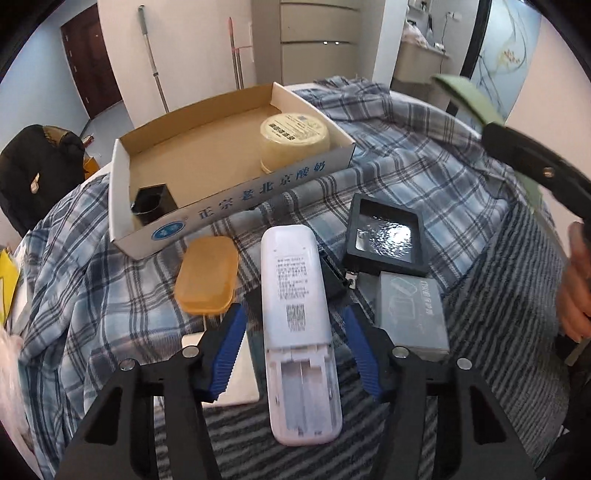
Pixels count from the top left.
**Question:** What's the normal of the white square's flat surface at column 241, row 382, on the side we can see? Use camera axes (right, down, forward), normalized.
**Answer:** [0.03, -0.55, -0.84]

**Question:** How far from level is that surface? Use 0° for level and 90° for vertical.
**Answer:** 4°

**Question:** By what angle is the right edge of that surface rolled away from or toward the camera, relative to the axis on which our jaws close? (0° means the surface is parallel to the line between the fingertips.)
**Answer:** away by 1°

